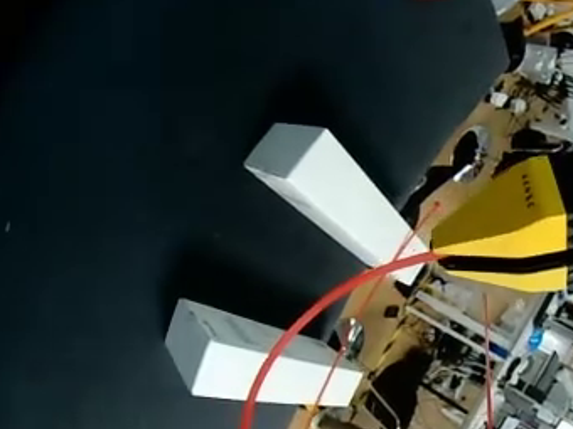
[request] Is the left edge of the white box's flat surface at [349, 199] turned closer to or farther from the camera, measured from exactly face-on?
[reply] Closer.
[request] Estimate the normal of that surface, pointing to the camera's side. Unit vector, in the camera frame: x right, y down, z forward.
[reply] (0.49, 0.26, -0.83)
